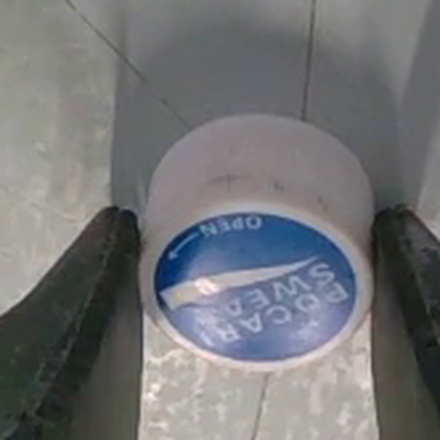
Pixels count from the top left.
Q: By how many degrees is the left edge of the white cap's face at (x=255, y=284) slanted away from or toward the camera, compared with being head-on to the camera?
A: 1° away from the camera
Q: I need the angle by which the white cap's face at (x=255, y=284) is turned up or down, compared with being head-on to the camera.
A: 39° down
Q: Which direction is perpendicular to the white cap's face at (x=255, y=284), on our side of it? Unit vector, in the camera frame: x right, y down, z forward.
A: (-0.04, 0.58, -0.81)
